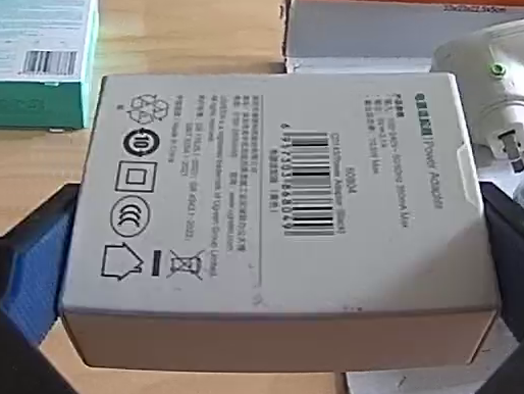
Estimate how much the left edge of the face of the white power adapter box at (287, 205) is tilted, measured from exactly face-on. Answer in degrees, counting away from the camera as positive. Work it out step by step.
Normal (right, down, forward): (-0.04, -0.64, -0.77)
Result: 1
